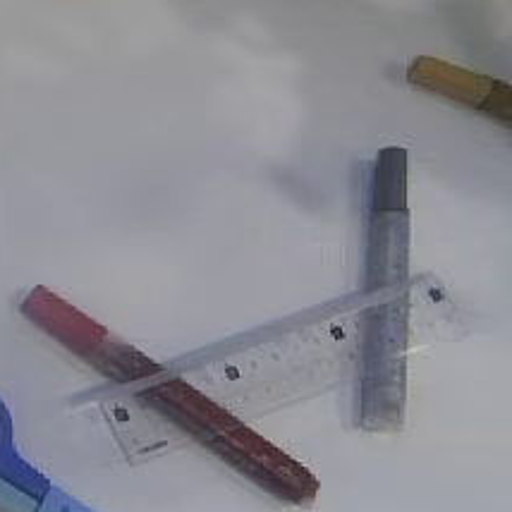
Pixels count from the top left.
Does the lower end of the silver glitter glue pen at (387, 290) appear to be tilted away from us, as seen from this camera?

no

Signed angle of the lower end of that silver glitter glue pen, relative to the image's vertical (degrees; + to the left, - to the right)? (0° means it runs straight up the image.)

2

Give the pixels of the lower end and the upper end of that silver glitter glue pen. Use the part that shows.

(382, 432) and (391, 147)

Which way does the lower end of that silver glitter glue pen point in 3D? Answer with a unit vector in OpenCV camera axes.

[-0.05, 0.86, -0.51]

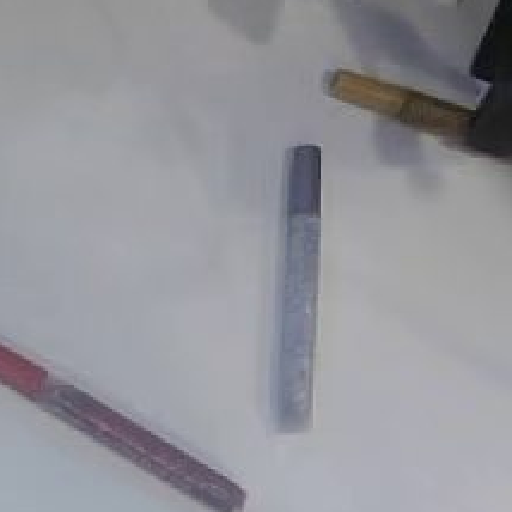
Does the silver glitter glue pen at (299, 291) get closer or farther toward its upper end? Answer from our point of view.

farther

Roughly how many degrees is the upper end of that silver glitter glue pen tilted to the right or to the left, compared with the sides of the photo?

right by 3°

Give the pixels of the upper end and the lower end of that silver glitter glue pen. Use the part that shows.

(306, 147) and (292, 432)

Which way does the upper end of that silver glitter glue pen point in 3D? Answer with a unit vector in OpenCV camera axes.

[0.04, -0.96, 0.29]

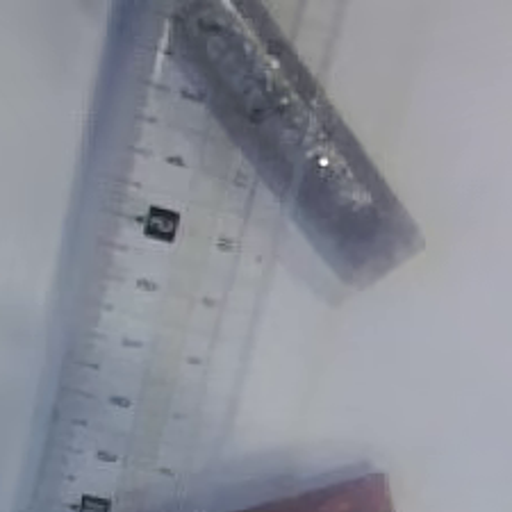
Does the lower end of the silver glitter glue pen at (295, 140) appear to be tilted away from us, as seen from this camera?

yes

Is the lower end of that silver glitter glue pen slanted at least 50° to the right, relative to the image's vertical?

no

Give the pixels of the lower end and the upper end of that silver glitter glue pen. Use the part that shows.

(397, 268) and (185, 1)

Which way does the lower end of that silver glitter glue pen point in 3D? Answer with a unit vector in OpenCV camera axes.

[0.64, 0.73, 0.25]

